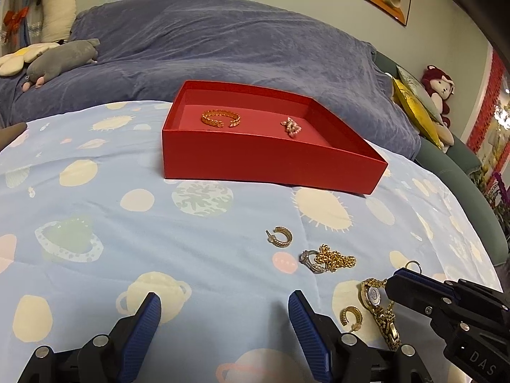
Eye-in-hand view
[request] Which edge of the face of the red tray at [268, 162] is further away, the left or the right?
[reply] the right edge
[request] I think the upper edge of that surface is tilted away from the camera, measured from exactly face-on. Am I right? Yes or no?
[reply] no
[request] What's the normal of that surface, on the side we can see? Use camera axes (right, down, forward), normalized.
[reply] (0.17, 0.64, -0.75)
